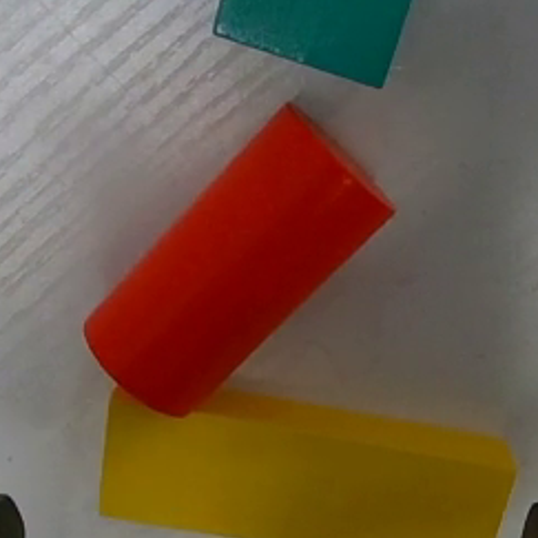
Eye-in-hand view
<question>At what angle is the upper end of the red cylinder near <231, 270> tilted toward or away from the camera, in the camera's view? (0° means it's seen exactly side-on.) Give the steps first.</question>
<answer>Ends: upper <341, 148>; lower <125, 389>
Axis, lower to upper (right, down, forward): x=0.66, y=-0.72, z=-0.22
Result: toward by 15 degrees</answer>
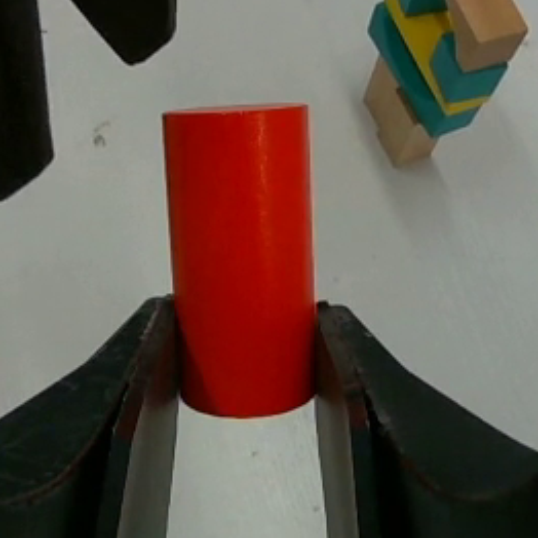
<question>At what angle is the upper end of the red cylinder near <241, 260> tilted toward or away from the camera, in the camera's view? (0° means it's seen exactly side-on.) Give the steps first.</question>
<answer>Ends: upper <234, 108>; lower <249, 415>
Axis, lower to upper (right, down, forward): x=-0.04, y=-0.98, z=-0.20
Result: toward by 11 degrees</answer>
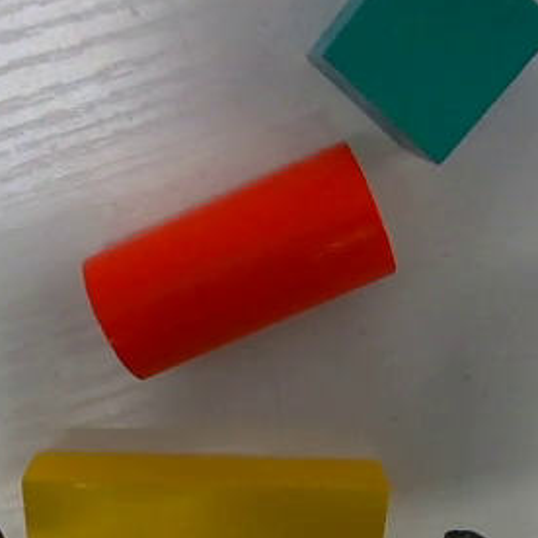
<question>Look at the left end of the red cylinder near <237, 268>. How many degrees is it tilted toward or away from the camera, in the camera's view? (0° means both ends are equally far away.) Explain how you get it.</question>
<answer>Ends: left <103, 331>; right <375, 204>
Axis, right to left (right, down, forward): x=-0.91, y=0.41, z=0.03
Result: away by 4 degrees</answer>
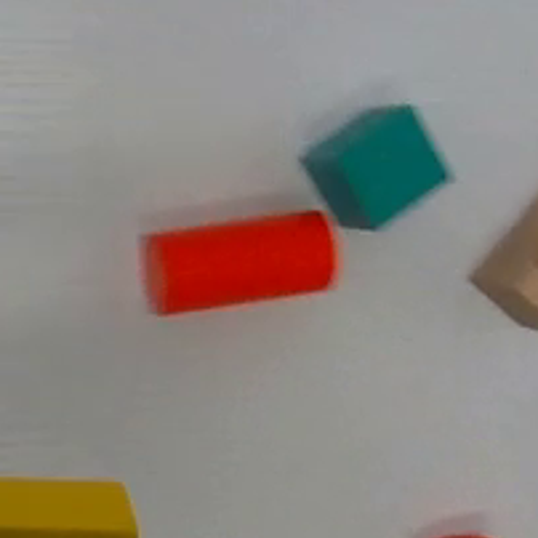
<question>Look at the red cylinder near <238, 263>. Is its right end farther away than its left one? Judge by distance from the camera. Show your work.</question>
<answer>Ends: right <336, 243>; left <145, 282>
Axis, left to right (right, down, forward): x=0.92, y=-0.17, z=0.36
Result: yes</answer>
